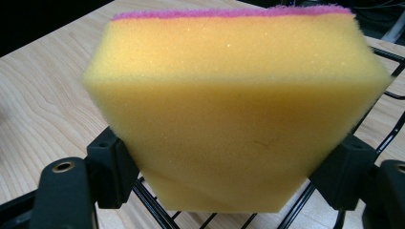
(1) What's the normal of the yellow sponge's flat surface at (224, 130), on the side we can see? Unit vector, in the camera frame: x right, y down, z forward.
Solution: (-0.07, 0.77, -0.63)
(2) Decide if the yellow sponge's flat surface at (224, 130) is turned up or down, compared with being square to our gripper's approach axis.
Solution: Down.
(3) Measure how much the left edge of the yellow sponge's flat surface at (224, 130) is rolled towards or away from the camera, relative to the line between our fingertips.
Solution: Away by 4°.
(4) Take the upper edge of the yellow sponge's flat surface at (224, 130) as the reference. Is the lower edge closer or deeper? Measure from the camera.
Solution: Deeper.
